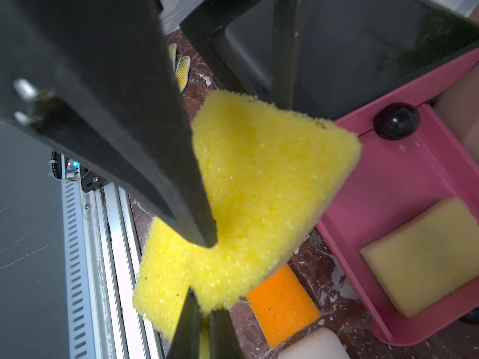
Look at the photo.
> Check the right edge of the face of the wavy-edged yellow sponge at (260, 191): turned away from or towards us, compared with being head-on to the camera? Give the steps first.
Normal (right, down, forward): x=-0.32, y=-0.26, z=-0.91
Result: Towards us.
